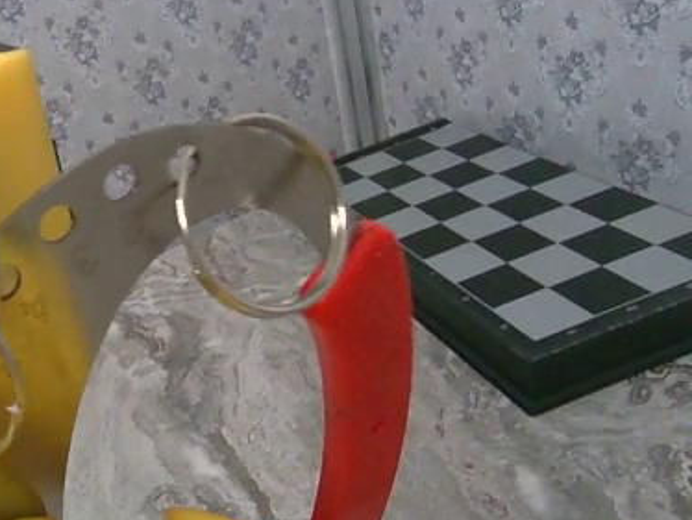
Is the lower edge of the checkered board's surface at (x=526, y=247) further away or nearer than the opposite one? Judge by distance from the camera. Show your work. Normal (right, down, forward): x=-0.15, y=-0.84, z=-0.52
Result: nearer
